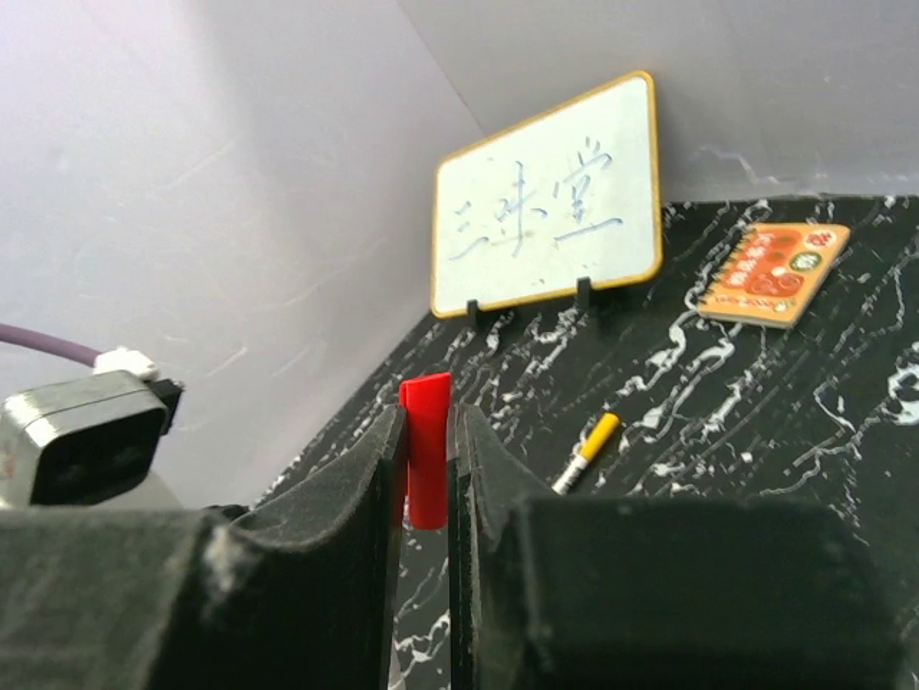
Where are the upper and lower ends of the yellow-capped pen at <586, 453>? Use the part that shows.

<616, 414> and <557, 493>

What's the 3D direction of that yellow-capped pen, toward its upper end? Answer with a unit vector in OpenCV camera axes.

x=0.63, y=-0.74, z=0.23

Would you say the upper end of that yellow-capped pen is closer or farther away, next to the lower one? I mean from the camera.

Farther away

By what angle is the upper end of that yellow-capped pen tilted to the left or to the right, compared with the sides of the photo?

Right by 37 deg

